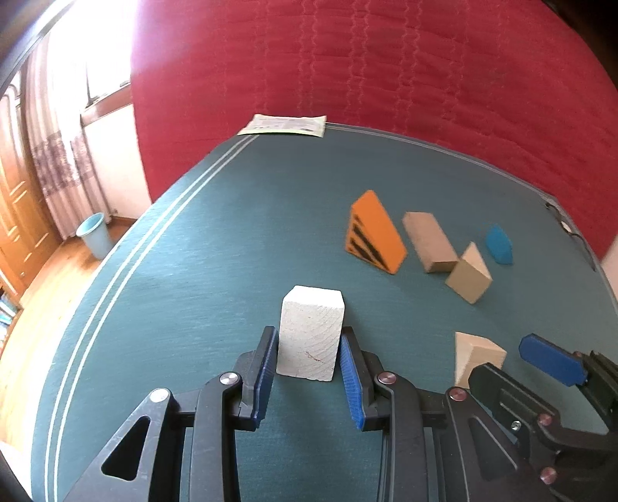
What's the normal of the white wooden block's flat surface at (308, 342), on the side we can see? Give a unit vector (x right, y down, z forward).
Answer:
[-0.09, 0.05, -0.99]
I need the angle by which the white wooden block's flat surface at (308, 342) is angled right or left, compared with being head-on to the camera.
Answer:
left by 6°
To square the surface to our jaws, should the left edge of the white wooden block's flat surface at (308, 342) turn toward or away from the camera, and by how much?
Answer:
turn it toward the camera by 6°
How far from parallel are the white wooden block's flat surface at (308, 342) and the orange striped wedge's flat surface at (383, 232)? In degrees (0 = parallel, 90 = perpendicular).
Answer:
43°
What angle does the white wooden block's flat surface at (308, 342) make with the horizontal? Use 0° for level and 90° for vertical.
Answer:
48°
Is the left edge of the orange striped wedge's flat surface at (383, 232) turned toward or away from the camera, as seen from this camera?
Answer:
toward the camera
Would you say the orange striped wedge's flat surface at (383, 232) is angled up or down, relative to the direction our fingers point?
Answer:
up
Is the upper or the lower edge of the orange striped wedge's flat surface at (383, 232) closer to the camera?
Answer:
the lower edge
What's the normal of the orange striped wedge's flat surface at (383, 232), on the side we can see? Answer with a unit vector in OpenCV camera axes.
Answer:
[0.57, -0.17, -0.80]
